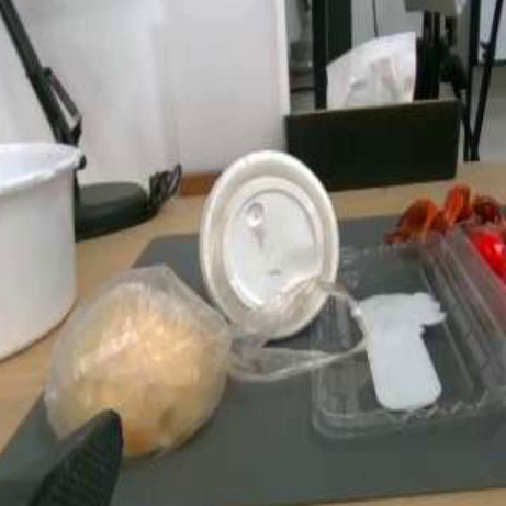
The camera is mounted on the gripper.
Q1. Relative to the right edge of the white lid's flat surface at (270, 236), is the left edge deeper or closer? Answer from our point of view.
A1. Closer

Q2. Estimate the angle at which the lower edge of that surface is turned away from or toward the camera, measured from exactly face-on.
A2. Toward the camera by 6 deg

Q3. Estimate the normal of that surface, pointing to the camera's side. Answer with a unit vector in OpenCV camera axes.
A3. [0.13, -0.09, -0.99]

